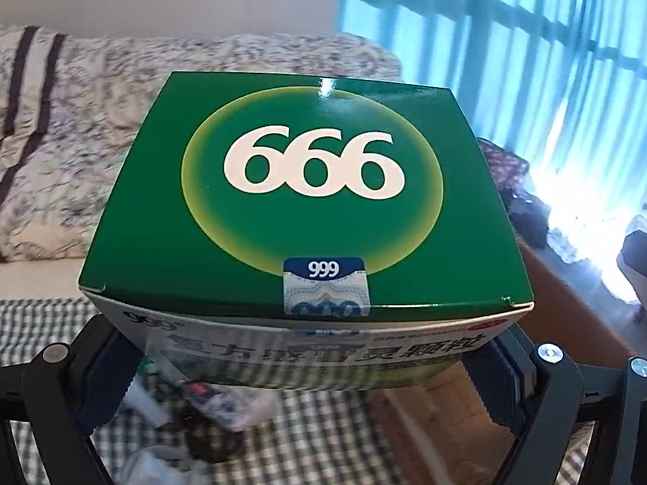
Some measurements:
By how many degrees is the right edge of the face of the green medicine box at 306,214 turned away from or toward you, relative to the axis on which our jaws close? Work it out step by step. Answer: Normal (right, down, forward): x=0.10, y=-0.50, z=-0.86
Line between the fingertips: x=1.00, y=0.00, z=0.07
Result: Away by 2 degrees
